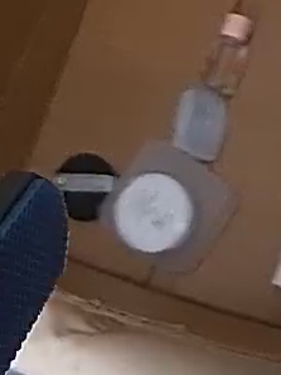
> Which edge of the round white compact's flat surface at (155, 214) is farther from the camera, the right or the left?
Left.
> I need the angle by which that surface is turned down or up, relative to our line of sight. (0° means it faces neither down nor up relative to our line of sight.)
Up by 6°.
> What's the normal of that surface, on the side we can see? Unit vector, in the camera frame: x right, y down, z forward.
[-0.34, -0.13, -0.93]
